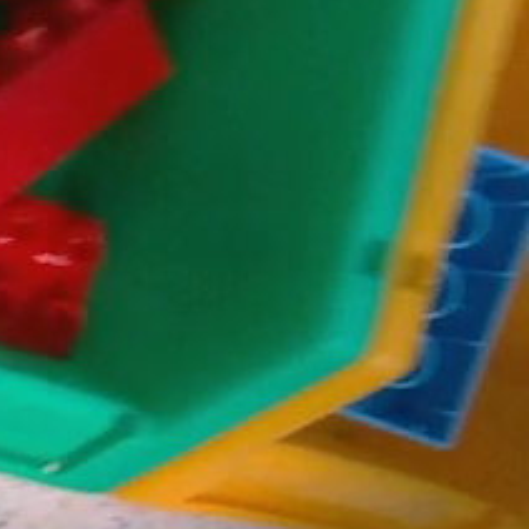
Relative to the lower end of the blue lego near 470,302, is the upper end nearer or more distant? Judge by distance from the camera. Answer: More distant
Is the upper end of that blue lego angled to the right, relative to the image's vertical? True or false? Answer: True
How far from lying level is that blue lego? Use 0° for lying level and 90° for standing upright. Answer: 1 degree
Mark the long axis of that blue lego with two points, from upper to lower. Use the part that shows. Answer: 518,154 and 424,443
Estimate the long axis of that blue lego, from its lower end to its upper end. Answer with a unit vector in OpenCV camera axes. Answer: (0.26, -0.95, 0.15)
